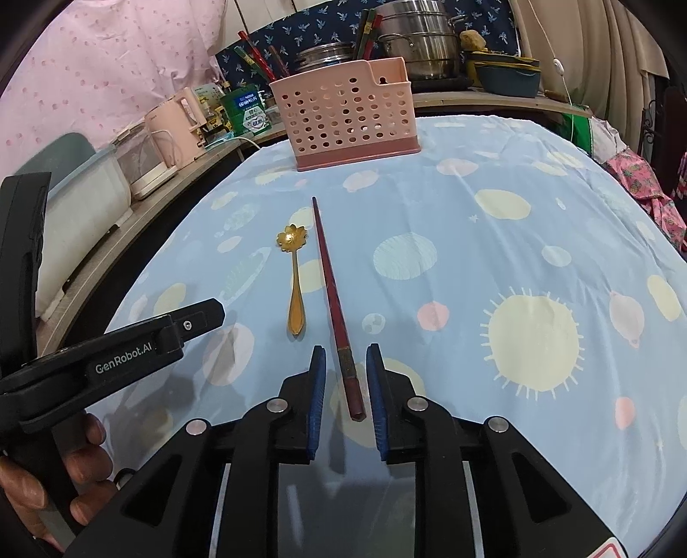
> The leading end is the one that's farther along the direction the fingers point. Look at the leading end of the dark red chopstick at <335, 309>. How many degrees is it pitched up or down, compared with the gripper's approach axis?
29° up
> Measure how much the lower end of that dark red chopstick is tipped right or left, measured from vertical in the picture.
11° right
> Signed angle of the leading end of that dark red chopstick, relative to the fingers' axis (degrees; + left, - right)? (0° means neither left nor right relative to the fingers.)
11
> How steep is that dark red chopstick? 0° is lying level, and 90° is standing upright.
1°
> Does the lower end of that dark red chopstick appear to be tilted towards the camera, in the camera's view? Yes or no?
yes
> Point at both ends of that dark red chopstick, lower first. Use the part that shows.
<359, 422> and <313, 197>
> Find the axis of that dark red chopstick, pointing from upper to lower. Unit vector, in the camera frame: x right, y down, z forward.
(0.17, 0.66, -0.74)
